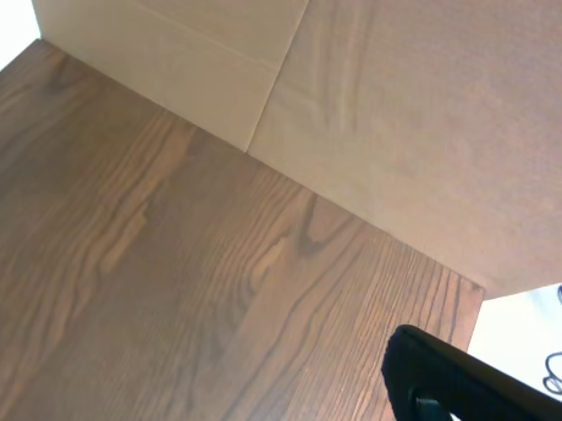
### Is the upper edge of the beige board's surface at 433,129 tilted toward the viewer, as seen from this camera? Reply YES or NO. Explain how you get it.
Normal (right, down, forward): (-0.42, 0.76, -0.50)
Result: YES

